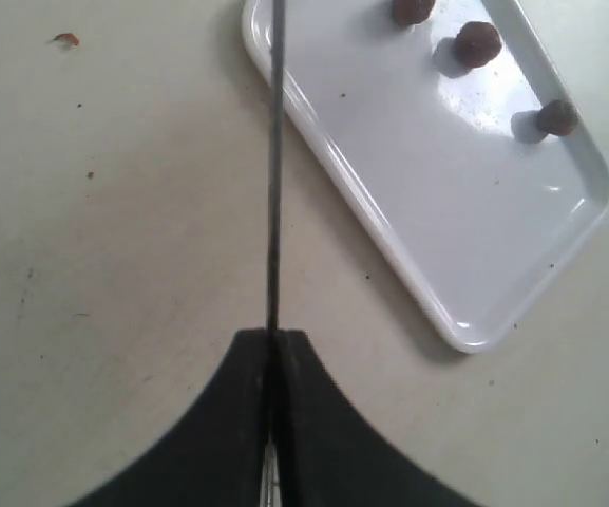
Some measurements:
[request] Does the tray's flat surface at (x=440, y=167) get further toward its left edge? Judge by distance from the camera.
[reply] No
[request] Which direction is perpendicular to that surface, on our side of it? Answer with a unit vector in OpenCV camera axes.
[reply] x=0.43, y=-0.03, z=-0.90
